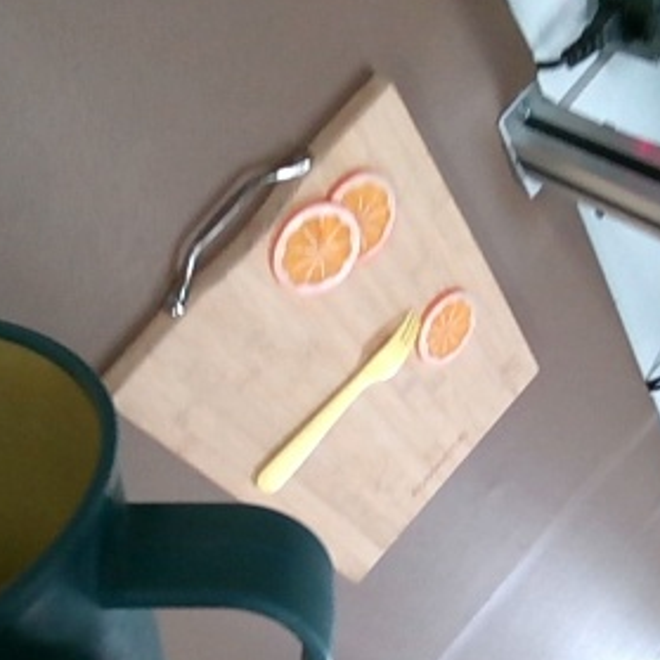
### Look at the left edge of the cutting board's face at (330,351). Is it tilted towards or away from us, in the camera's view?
towards

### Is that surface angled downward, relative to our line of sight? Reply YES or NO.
YES

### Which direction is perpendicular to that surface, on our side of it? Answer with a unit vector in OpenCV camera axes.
x=0.61, y=0.43, z=-0.66

